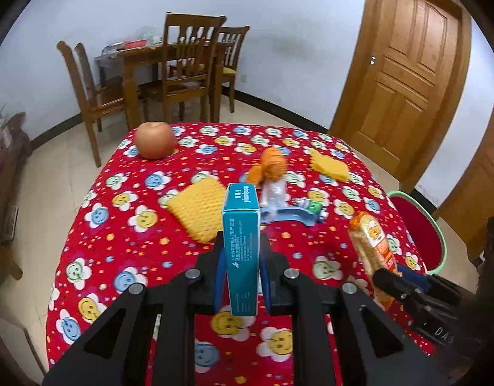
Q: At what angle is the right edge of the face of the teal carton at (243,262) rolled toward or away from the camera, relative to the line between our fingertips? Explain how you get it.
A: Normal (right, down, forward): [0.02, 0.30, -0.95]
Line between the fingertips: [1.00, 0.01, 0.02]
Result: 0°
